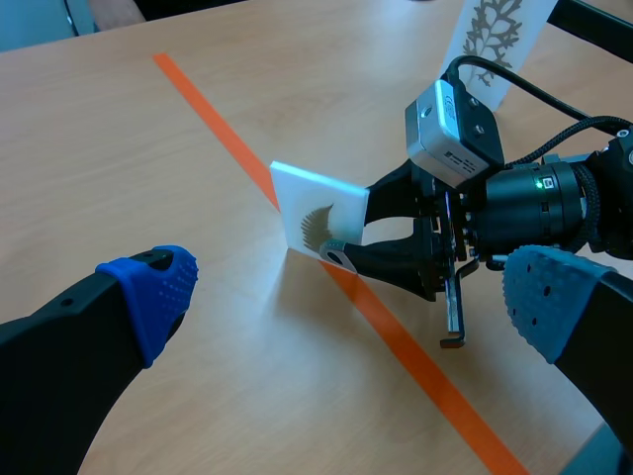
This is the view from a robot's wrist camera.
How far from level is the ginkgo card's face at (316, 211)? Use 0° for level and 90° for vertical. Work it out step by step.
Normal (right, down, forward): (-0.33, 0.78, -0.53)
Up: (0.06, -0.61, -0.79)
Result: 86 deg
